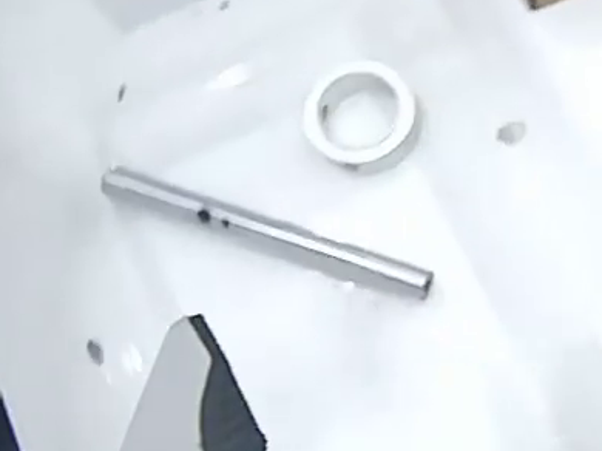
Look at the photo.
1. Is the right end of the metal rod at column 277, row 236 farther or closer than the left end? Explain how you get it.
Ends: right column 428, row 291; left column 103, row 174
Axis, left to right (right, down, forward): (0.86, 0.33, -0.40)
Result: Closer
